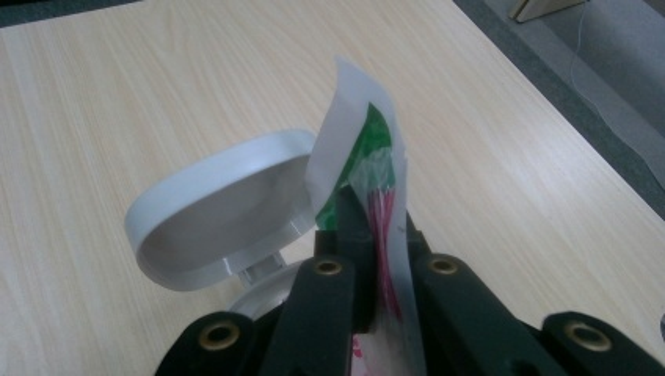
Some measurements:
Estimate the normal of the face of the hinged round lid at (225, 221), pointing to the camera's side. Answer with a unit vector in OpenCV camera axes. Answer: (0.56, 0.78, -0.30)
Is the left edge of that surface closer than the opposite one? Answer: yes
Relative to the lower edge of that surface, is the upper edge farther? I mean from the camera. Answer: no
